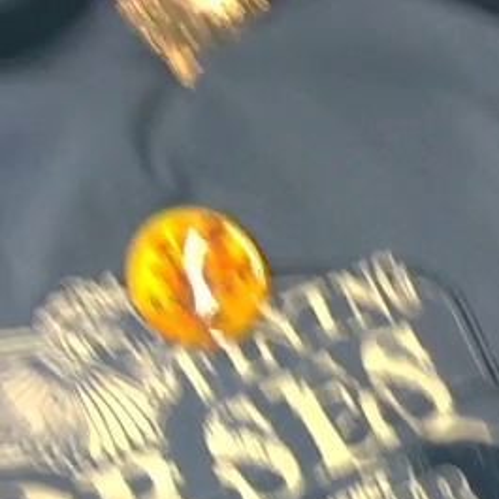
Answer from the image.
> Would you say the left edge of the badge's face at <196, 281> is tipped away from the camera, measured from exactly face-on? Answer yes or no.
yes
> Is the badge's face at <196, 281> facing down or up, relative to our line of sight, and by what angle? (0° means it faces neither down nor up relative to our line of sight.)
3 degrees up
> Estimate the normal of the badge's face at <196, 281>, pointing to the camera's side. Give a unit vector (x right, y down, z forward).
[-0.28, -0.09, -0.96]
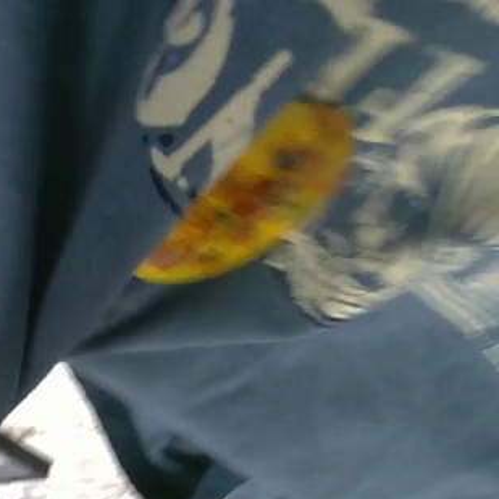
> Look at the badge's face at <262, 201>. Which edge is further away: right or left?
the right edge
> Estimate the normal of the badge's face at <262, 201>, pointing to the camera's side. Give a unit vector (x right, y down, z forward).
[0.22, 0.75, -0.62]
